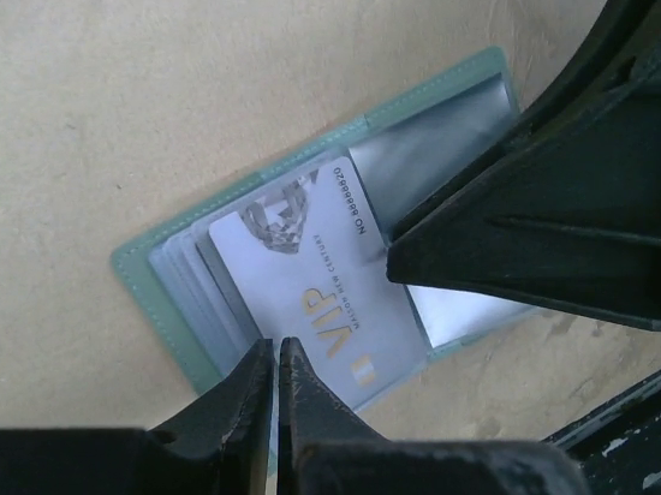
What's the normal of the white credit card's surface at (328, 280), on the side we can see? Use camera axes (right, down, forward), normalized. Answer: [0.37, 0.08, -0.93]
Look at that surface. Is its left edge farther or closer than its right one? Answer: Closer.
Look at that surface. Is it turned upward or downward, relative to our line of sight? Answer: Downward.
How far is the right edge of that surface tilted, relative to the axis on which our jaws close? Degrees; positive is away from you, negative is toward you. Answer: 18
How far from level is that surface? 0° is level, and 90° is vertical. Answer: 4°.
